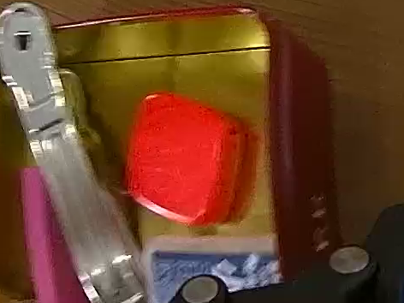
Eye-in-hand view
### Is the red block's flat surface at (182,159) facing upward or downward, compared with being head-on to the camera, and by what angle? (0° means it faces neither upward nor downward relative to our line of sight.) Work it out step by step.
Normal (right, down, forward): [-0.47, -0.17, -0.87]
Result: 10° upward

